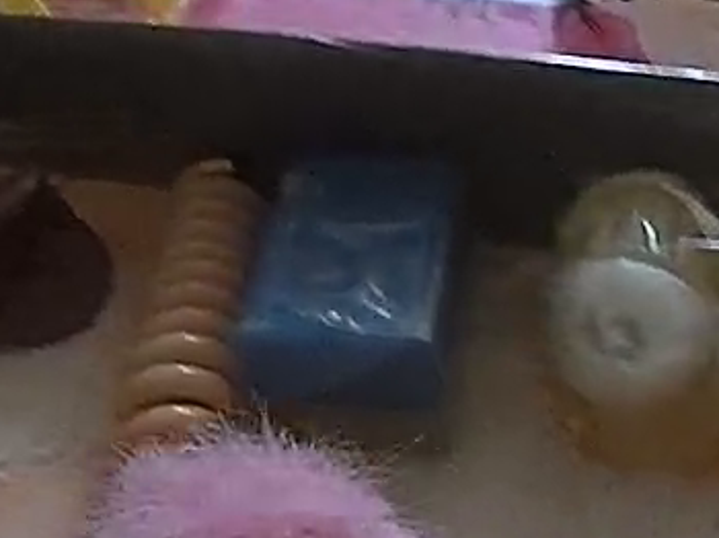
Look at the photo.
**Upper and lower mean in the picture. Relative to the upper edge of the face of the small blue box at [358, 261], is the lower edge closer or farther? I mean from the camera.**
closer

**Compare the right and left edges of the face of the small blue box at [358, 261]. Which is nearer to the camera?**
right

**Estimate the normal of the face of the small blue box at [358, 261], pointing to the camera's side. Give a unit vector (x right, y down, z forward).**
[-0.16, -0.69, -0.70]

